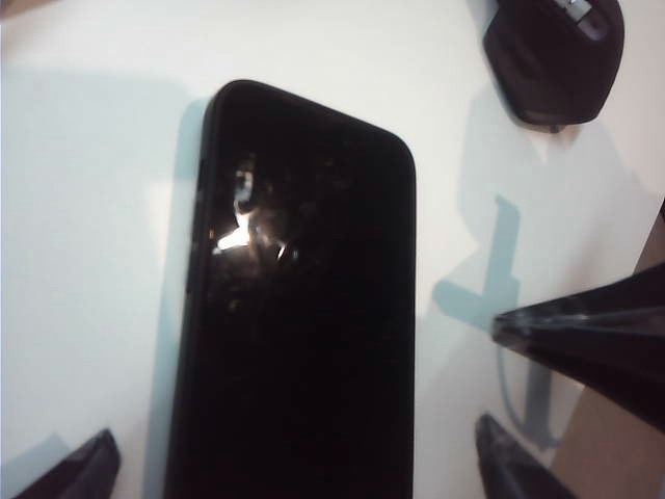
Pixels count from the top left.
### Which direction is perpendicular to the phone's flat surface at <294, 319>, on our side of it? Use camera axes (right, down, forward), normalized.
[0.58, -0.13, -0.80]

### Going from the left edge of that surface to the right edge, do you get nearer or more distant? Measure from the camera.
More distant

